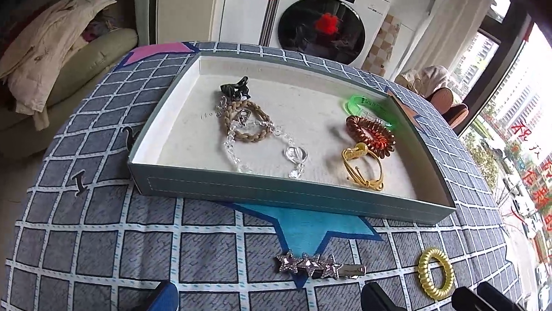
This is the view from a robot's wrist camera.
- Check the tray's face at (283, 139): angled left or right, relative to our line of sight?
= Right.
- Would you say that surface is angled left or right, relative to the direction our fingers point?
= Right.
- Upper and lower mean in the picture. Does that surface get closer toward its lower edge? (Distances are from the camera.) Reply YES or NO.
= YES
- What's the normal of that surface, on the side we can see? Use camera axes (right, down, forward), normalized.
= [0.22, -0.69, -0.69]
